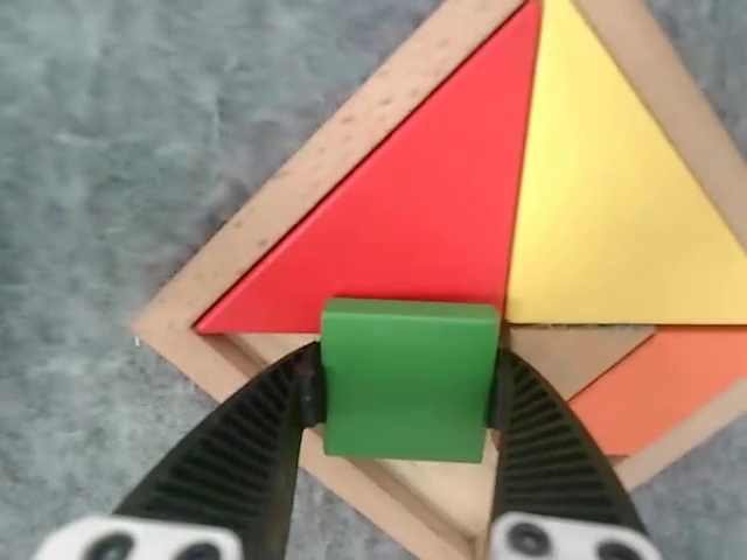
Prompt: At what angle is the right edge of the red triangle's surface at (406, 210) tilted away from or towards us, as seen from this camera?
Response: away from us by 6°

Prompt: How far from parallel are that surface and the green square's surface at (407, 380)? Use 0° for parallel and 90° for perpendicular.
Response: 6°

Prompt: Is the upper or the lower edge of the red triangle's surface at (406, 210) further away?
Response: the lower edge

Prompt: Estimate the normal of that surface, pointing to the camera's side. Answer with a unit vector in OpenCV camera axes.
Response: x=0.05, y=0.34, z=-0.94

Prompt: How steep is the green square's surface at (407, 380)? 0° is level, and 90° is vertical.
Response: 7°

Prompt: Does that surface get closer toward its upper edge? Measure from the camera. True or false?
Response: true

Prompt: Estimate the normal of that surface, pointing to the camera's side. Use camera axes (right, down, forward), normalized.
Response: x=-0.05, y=0.36, z=-0.93

